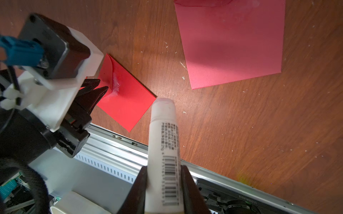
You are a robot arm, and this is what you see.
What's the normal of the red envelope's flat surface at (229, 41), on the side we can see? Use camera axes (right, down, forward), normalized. [-0.24, 0.43, -0.87]
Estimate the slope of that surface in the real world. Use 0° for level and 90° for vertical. 0 degrees
